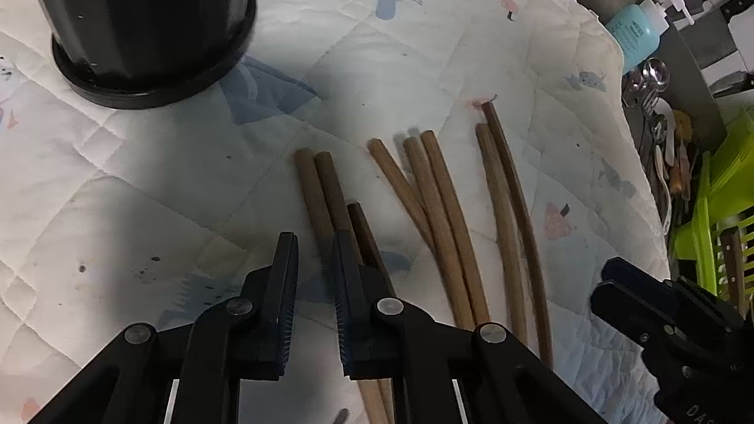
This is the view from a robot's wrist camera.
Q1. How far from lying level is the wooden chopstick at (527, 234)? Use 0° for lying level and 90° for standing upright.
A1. 1°

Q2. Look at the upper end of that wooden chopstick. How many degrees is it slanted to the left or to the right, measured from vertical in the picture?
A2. left by 13°

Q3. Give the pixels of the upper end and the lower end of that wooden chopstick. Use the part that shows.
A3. (485, 102) and (546, 370)

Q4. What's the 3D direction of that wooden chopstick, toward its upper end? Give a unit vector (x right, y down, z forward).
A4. [-0.21, -0.97, 0.15]

